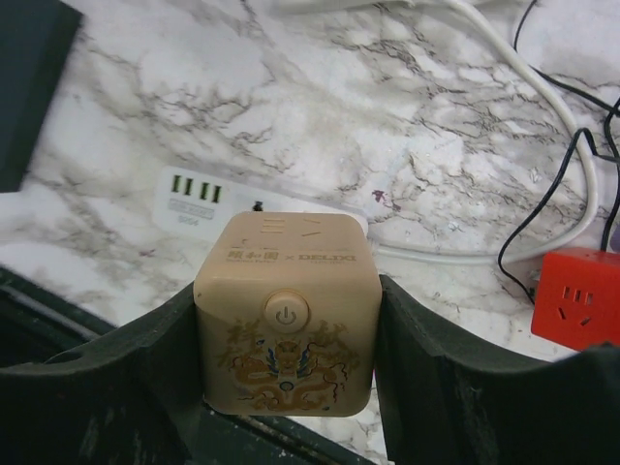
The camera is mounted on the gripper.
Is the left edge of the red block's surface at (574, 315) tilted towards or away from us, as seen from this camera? away from us
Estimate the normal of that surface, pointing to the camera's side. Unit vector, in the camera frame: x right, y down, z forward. x=-0.81, y=0.04, z=-0.58
